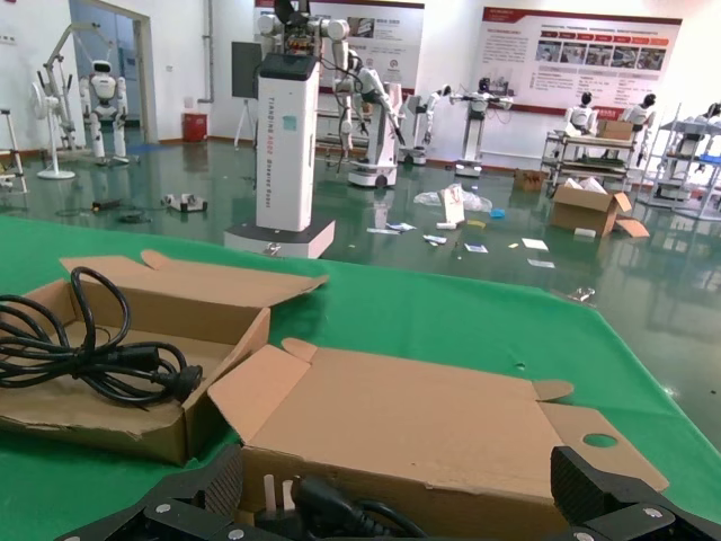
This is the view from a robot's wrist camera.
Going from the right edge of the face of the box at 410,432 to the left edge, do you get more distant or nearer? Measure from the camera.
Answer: nearer
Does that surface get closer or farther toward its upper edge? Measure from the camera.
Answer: farther
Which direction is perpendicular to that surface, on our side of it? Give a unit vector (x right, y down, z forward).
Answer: x=0.12, y=-0.98, z=-0.15
